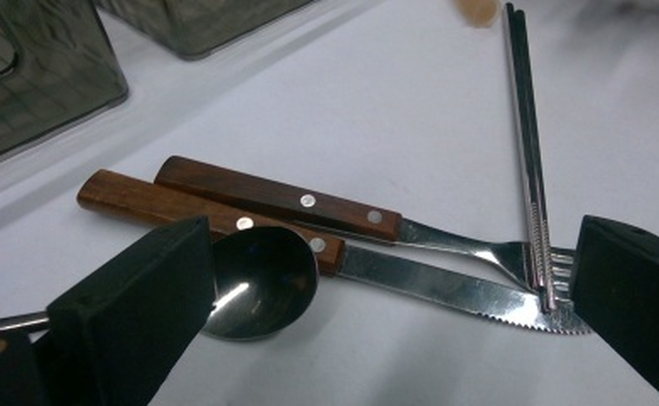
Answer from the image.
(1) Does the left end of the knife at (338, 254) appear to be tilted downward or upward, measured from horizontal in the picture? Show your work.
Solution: Ends: left (85, 176); right (589, 330)
Result: Up.
